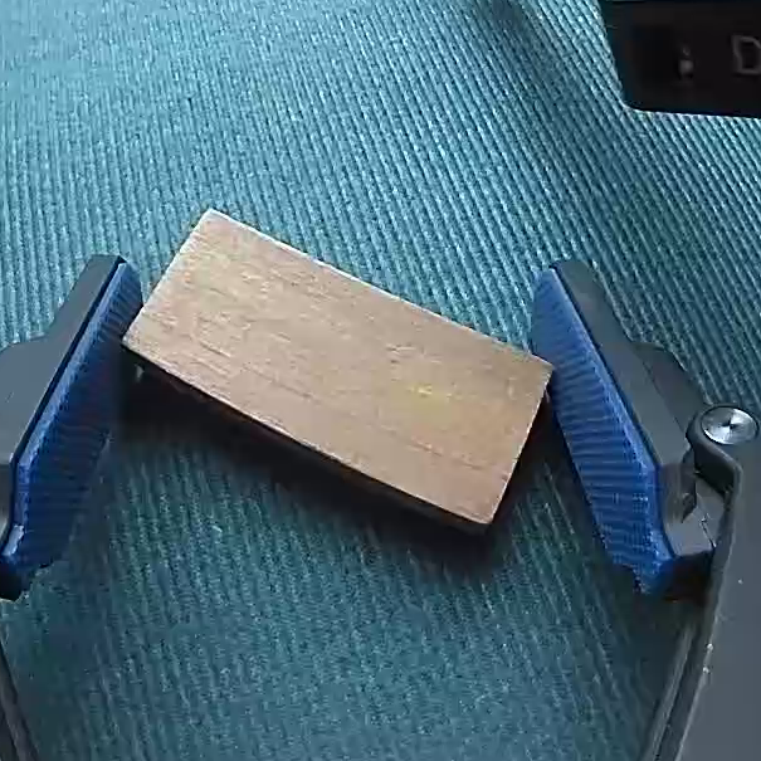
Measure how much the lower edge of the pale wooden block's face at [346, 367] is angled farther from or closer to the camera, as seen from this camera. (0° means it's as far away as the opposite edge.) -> Closer by 17 degrees
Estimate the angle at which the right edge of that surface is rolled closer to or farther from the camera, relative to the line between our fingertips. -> 0 degrees
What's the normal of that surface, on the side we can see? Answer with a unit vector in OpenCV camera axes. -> [0.06, -0.28, -0.96]
